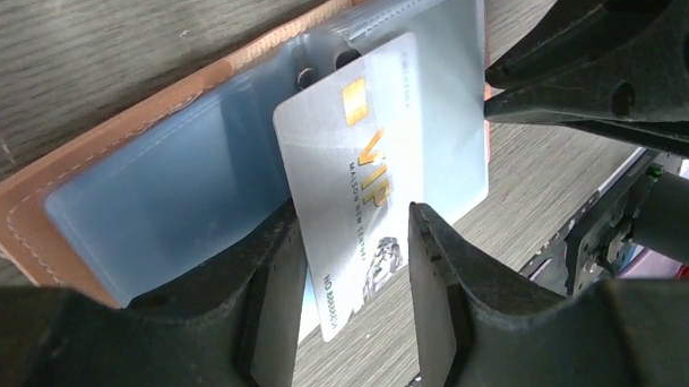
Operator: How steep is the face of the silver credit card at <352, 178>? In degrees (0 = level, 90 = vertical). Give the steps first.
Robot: Normal (right, down, forward): (0.66, 0.34, -0.67)
Up: (0.64, 0.39, -0.66)
Result: 3 degrees
